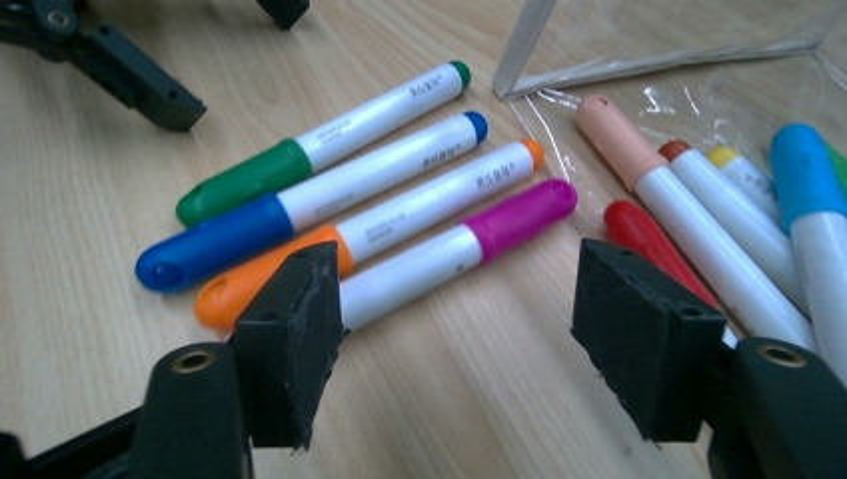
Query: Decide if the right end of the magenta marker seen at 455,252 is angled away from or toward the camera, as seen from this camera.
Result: Away
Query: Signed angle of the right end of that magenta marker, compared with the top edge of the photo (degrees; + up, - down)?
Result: 27
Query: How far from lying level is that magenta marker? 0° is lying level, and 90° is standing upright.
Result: 2°
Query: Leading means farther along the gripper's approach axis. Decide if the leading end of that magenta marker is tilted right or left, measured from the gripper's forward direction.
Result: Right
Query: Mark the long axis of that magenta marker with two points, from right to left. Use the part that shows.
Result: 574,190 and 338,312
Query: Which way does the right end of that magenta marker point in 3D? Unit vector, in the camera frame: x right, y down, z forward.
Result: [0.85, -0.42, 0.32]
